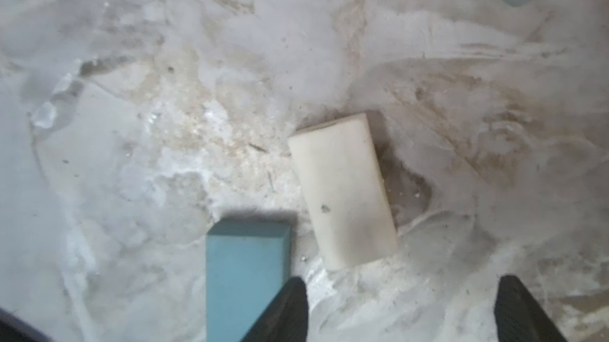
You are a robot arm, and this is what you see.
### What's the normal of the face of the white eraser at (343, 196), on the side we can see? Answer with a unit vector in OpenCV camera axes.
[-0.23, 0.33, -0.92]

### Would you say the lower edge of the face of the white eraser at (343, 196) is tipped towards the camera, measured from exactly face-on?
nope

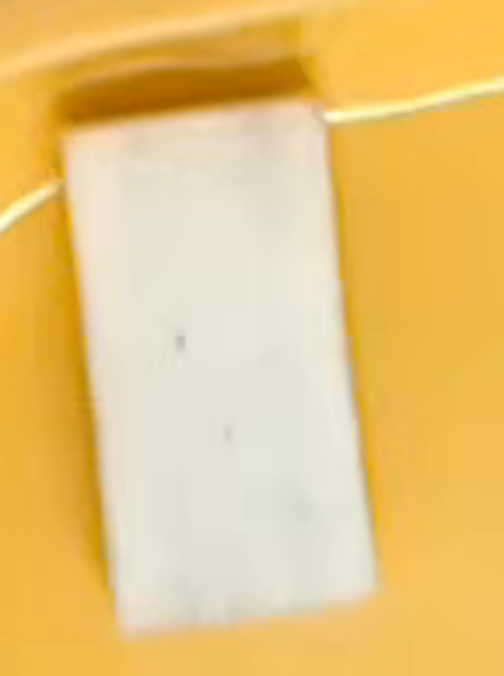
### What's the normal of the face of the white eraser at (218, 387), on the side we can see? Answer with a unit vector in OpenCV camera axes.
[0.07, 0.23, -0.97]

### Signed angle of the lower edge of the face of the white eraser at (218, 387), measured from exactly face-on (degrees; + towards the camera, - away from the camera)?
-14

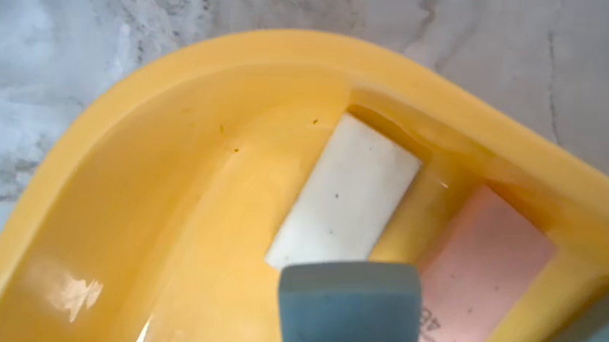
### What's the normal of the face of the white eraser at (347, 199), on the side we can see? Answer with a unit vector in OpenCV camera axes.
[-0.13, 0.16, -0.98]

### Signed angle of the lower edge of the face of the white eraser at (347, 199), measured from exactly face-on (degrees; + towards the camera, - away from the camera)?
-12

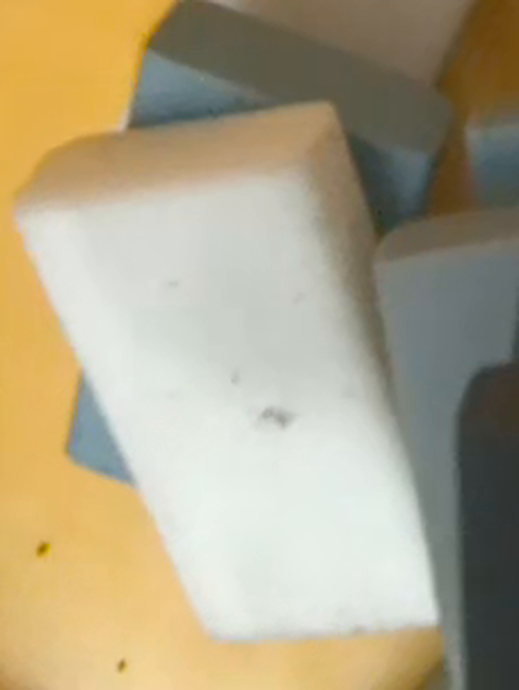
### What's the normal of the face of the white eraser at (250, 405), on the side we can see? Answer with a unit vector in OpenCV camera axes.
[-0.33, 0.59, -0.74]

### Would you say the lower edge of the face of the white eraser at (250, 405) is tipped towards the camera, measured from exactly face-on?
nope

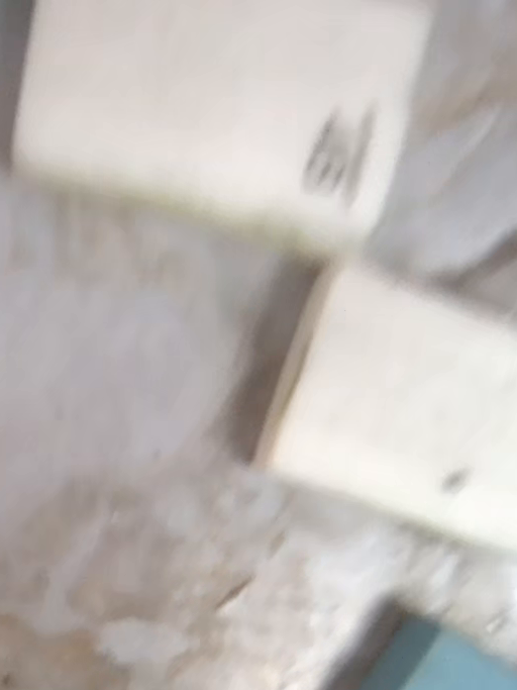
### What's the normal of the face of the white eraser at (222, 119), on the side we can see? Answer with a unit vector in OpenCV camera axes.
[0.26, -0.09, -0.96]

